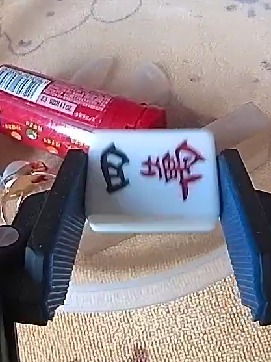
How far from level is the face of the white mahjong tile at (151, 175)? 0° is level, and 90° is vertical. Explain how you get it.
Normal (right, down, forward): [-0.06, -0.24, -0.97]
Up: [-0.20, -0.44, -0.88]
Result: 15°

